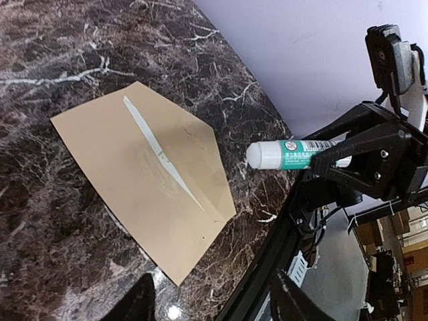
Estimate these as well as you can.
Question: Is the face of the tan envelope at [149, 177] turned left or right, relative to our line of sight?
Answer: right

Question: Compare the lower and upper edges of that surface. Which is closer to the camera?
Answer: lower

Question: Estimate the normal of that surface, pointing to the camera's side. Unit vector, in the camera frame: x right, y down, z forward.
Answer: x=0.62, y=-0.38, z=-0.69

